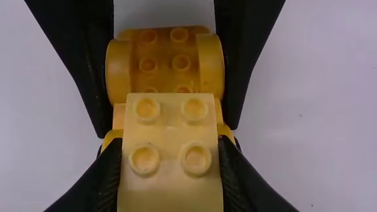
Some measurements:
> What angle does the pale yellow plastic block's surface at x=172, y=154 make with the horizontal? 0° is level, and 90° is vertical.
4°.
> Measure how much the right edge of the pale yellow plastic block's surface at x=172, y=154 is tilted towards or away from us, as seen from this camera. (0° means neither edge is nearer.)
Away by 1°.
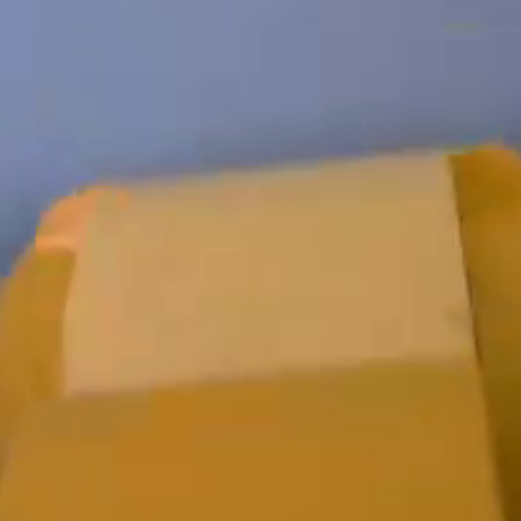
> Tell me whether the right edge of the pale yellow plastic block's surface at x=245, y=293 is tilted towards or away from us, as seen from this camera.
Towards.
